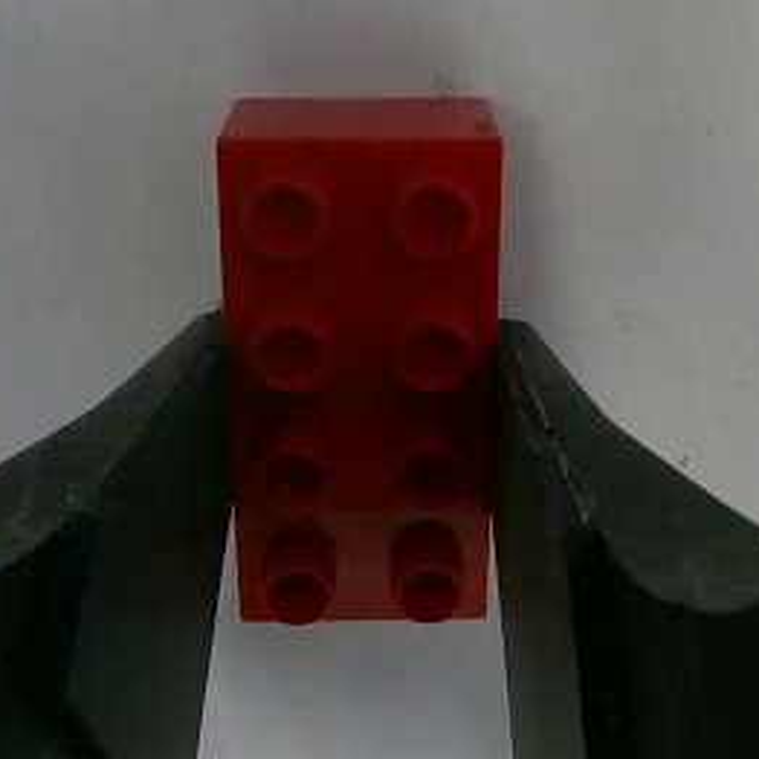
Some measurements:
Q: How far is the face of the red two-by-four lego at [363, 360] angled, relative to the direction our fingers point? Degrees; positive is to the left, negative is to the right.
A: -2
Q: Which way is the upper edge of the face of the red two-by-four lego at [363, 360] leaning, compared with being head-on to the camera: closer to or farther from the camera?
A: closer to the camera
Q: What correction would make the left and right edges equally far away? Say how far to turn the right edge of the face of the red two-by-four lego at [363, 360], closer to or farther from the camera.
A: turn it 1° farther from the camera
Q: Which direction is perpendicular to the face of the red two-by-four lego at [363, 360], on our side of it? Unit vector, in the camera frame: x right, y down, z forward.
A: (0.00, 0.47, -0.88)
